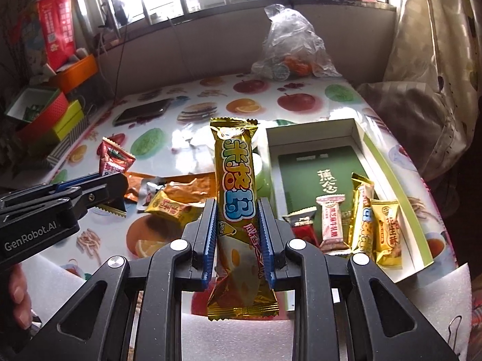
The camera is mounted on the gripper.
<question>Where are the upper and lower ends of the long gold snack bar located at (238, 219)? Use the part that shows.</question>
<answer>(233, 117) and (242, 319)</answer>
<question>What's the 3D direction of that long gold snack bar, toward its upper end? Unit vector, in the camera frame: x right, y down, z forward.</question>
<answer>[-0.05, -0.90, 0.44]</answer>
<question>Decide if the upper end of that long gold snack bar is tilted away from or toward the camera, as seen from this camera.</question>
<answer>Away</answer>
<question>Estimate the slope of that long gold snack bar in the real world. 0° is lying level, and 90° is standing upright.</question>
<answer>16°</answer>
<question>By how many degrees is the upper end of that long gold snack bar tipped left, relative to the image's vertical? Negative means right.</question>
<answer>2</answer>
